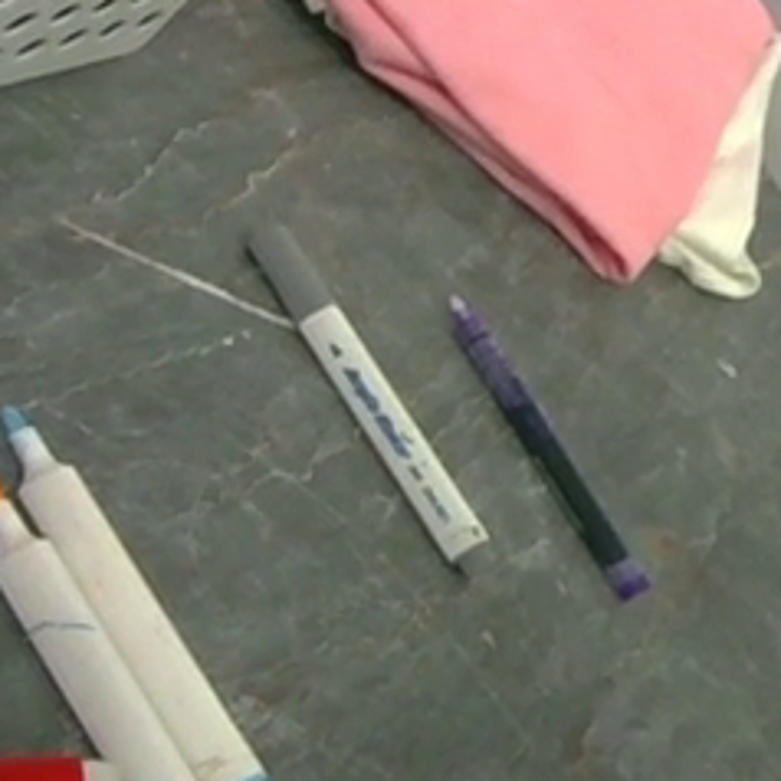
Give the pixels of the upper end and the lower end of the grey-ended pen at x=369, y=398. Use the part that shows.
x=258, y=229 and x=474, y=556

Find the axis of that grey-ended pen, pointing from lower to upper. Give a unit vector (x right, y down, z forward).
x=-0.49, y=-0.82, z=0.29

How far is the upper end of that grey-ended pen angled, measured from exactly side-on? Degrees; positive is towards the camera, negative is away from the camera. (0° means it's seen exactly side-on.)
-17

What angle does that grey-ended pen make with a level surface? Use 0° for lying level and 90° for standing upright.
0 deg

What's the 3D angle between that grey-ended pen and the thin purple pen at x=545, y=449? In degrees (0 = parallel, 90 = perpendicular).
3 deg

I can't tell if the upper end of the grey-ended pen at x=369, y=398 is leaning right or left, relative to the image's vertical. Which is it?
left

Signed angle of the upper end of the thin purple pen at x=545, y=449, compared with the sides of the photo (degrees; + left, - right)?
32

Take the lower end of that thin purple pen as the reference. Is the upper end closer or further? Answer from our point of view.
further

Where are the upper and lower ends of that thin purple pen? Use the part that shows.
x=450, y=297 and x=637, y=595

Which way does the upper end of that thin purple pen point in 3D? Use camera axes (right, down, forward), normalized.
x=-0.46, y=-0.82, z=0.33

